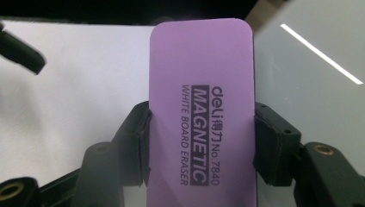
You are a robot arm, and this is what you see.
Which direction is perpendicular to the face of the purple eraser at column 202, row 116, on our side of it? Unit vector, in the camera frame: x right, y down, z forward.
x=-0.12, y=-0.05, z=-0.99

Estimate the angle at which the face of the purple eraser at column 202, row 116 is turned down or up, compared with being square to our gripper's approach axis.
21 degrees up

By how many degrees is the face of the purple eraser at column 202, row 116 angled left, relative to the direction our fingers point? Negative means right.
8

